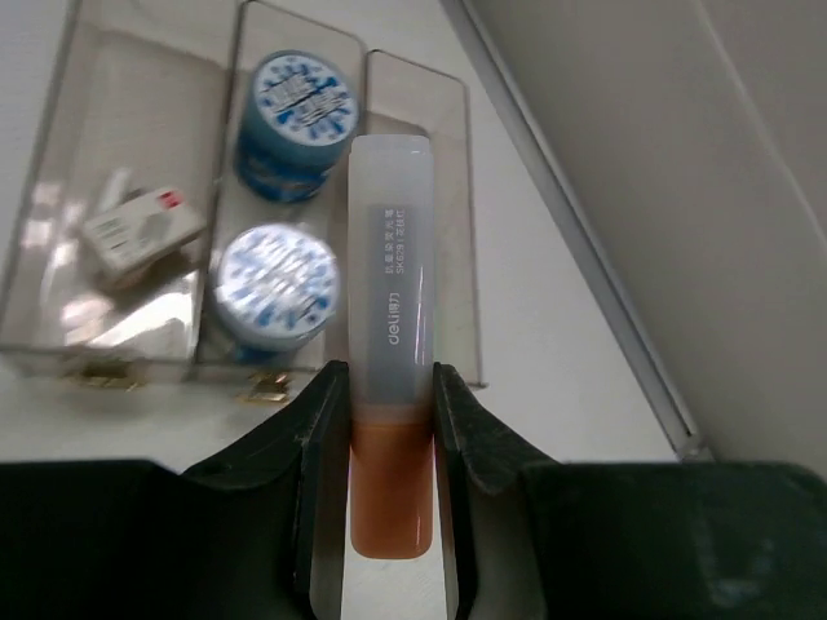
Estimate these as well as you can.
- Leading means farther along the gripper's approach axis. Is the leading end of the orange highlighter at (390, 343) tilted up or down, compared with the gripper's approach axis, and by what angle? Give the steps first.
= Ends: upper (389, 135); lower (392, 559)
Axis, lower to upper (right, down, forward): x=-0.01, y=-1.00, z=0.08
Fingers: x=0.00, y=-0.77, z=0.64
Result: up by 36°
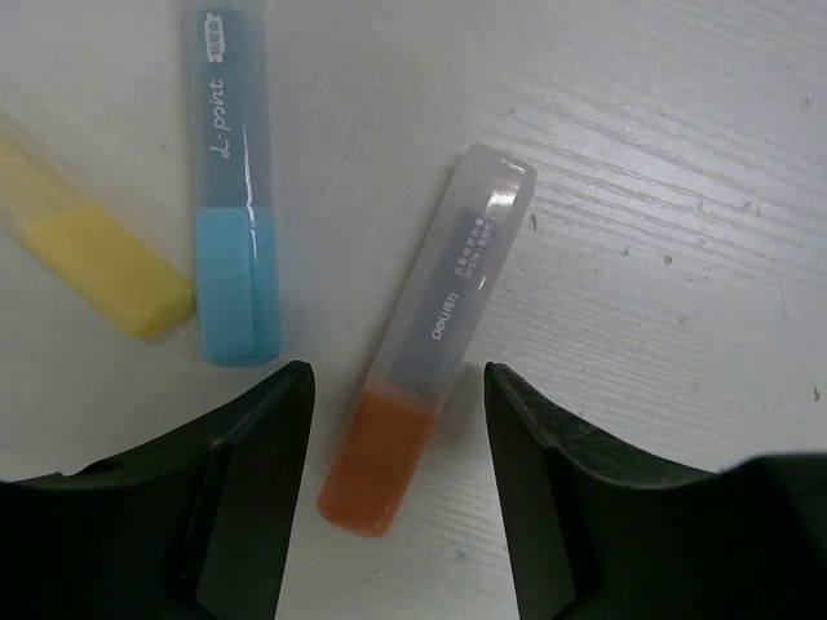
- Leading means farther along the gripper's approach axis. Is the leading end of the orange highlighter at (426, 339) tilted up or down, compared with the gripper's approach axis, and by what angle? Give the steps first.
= Ends: upper (498, 151); lower (352, 532)
Axis, lower to upper (right, down, forward): x=0.36, y=-0.93, z=0.05
Fingers: x=0.00, y=-0.77, z=0.64
Result: up by 36°
